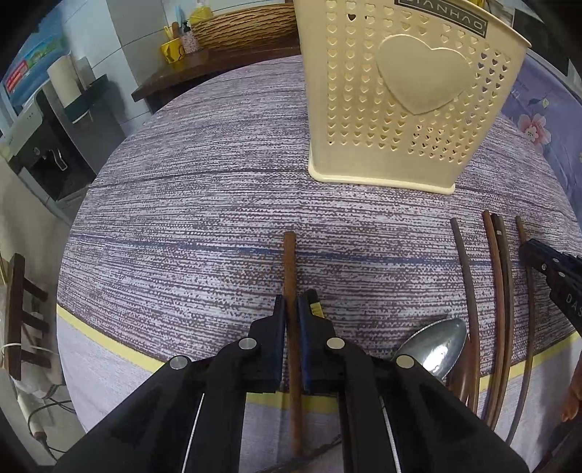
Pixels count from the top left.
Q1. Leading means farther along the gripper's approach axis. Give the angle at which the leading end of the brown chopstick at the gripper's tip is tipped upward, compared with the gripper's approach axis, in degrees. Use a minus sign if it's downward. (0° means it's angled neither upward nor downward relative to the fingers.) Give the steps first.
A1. Ends: upper (x=287, y=231); lower (x=299, y=457)
Axis, lower to upper (right, down, forward): x=-0.05, y=-0.88, z=0.47
Fingers: x=-0.01, y=-0.23, z=0.97
Result: 48

